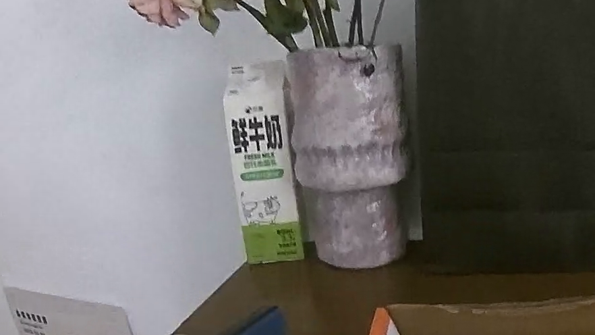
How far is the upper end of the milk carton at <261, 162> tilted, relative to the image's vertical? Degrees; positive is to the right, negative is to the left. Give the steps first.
Ends: upper <255, 62>; lower <273, 262>
Result: -5

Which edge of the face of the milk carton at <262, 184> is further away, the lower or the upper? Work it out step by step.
Normal (right, down, forward): x=-0.14, y=0.20, z=-0.97
Result: lower

